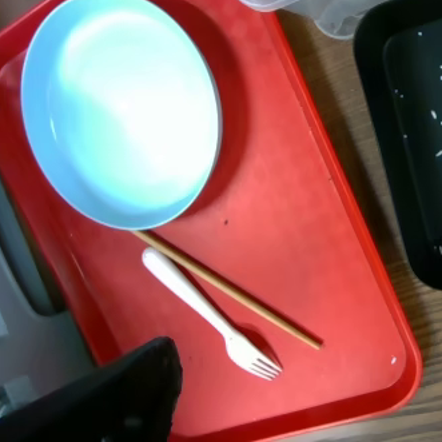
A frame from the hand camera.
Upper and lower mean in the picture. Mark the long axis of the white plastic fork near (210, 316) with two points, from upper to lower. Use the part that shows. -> (146, 249) and (272, 380)
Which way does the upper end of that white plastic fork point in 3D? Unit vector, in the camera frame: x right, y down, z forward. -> x=-0.65, y=-0.71, z=0.25
